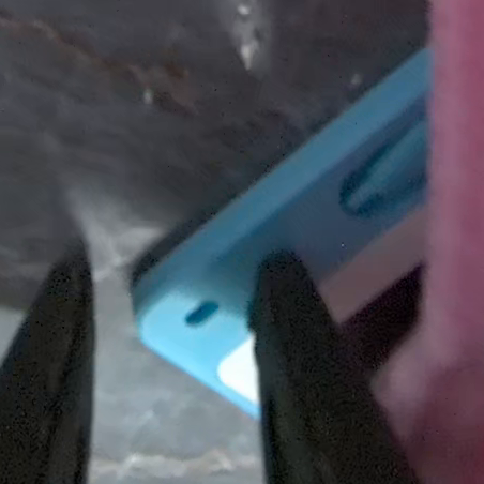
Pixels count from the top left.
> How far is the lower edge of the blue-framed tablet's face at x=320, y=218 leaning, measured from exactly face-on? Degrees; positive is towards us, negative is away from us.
-40
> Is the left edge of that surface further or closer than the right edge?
Closer
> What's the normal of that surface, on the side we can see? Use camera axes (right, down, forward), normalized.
[0.15, 0.65, -0.74]
